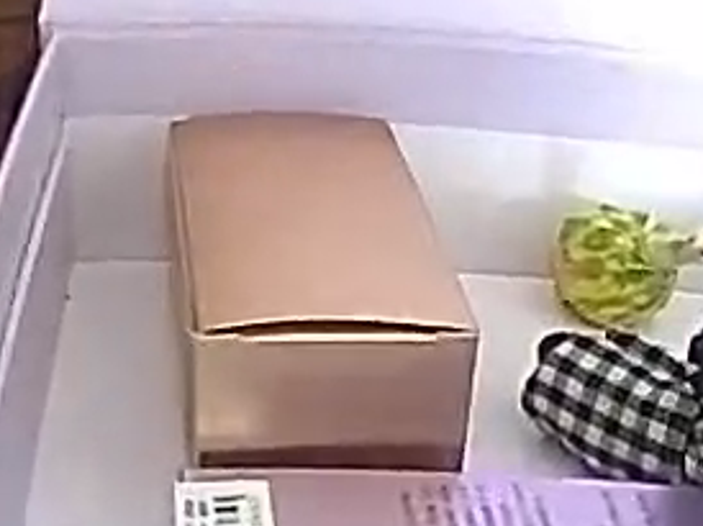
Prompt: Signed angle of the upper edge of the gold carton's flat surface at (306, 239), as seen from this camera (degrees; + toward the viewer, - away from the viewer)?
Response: -66

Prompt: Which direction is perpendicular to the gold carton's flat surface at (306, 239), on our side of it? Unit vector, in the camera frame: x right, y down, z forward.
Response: [0.08, -0.90, -0.42]

